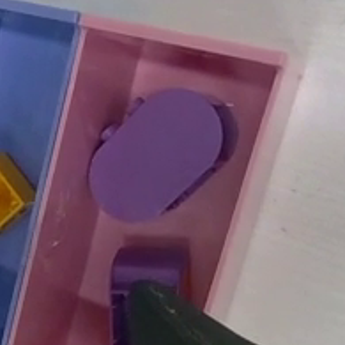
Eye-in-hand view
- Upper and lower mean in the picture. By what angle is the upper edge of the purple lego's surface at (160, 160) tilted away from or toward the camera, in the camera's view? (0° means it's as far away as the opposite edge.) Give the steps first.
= Normal (right, down, forward): [-0.25, 0.07, -0.97]
Result: toward by 3 degrees
